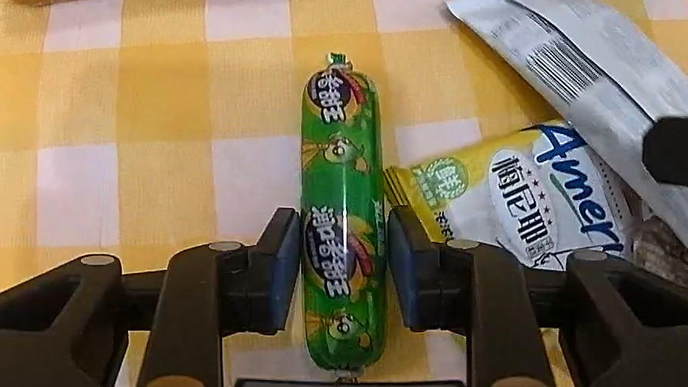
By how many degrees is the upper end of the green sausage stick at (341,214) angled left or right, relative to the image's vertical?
left by 1°
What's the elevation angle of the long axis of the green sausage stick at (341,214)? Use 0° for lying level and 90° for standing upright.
1°
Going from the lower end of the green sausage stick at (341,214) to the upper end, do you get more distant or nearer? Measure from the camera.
more distant
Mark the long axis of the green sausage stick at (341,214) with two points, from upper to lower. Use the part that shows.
(340,54) and (343,373)
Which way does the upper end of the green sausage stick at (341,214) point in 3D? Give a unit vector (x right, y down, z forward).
[-0.01, -0.98, 0.18]
